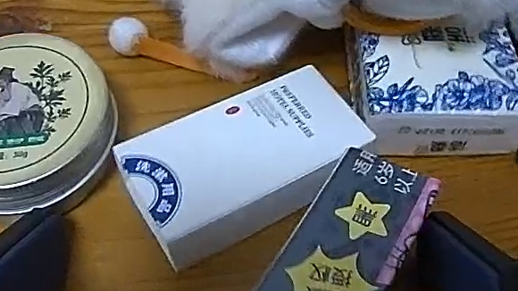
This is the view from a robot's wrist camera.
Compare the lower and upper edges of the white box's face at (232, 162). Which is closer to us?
lower

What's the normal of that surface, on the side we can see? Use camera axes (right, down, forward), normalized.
(0.03, -0.59, -0.80)

